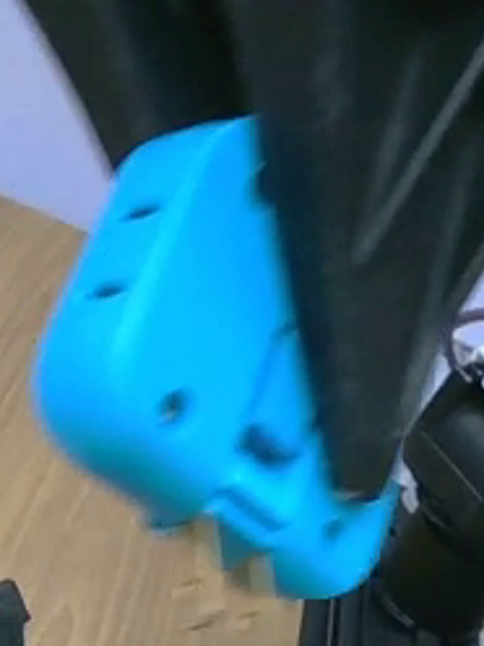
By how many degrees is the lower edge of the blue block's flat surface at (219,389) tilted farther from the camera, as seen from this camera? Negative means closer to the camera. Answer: 0
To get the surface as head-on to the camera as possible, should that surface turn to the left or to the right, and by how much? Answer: Turn it to the left by 46°.
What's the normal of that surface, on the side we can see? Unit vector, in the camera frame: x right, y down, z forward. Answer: (0.74, -0.03, -0.68)
